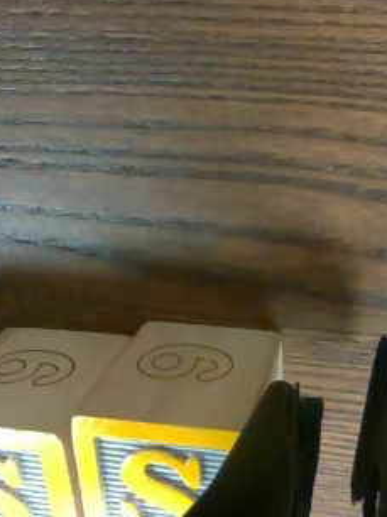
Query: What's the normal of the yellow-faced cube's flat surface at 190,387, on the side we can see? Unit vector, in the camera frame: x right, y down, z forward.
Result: [-0.04, -0.91, -0.42]
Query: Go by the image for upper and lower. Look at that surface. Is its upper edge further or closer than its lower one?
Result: further
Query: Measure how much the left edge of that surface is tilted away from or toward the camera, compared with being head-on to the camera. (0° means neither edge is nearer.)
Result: away by 6 deg
